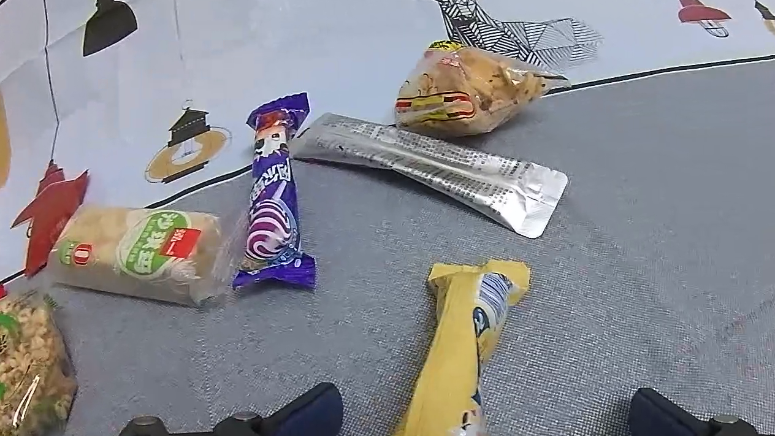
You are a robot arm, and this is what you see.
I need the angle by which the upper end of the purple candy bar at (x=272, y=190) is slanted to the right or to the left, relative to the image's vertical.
1° right
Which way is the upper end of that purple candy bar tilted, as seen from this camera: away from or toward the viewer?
away
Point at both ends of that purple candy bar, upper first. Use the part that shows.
(x=276, y=92) and (x=274, y=290)
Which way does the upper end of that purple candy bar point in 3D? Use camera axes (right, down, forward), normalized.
x=-0.14, y=-0.82, z=0.55
